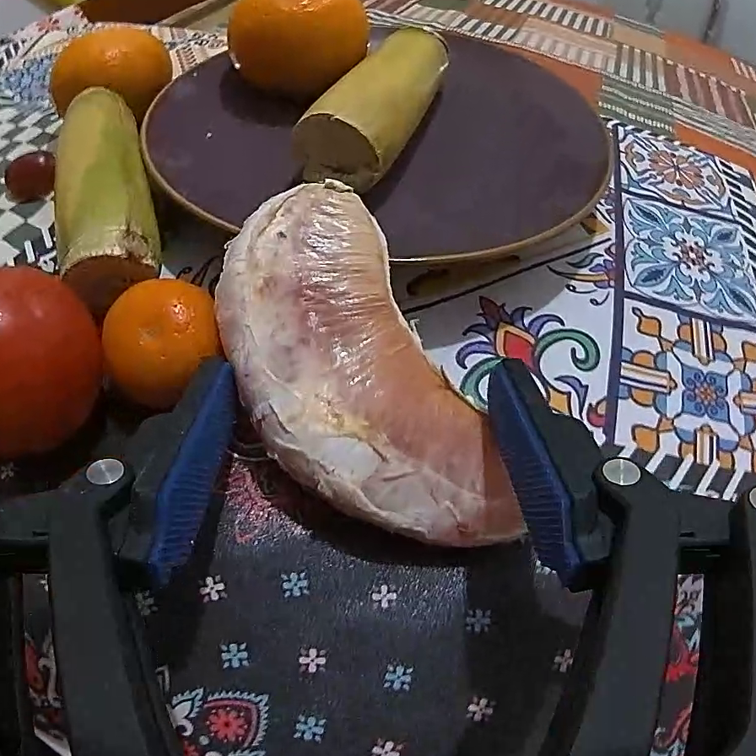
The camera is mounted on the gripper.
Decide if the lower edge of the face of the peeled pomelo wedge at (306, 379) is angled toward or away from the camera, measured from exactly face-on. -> toward
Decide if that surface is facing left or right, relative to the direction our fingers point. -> right
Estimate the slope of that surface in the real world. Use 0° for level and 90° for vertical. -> 19 degrees
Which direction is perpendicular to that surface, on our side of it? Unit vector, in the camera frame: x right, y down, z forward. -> [0.18, -0.25, -0.95]
